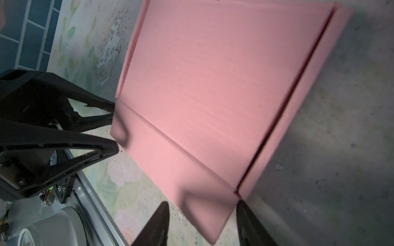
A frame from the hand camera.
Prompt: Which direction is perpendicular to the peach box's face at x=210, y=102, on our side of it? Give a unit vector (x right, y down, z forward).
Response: x=-0.52, y=-0.07, z=-0.85

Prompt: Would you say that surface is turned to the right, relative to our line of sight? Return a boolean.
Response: false

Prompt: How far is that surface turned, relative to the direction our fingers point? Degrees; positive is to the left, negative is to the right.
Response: 34

